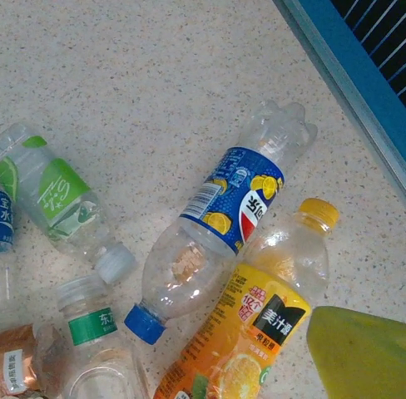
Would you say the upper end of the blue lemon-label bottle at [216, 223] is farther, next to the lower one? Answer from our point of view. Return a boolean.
true
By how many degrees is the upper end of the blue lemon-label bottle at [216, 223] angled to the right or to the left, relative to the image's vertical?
to the right by 35°
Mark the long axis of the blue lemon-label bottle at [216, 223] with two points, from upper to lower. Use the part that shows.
[299, 104] and [137, 335]
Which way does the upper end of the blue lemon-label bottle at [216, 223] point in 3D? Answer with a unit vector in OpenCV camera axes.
(0.56, -0.79, 0.25)
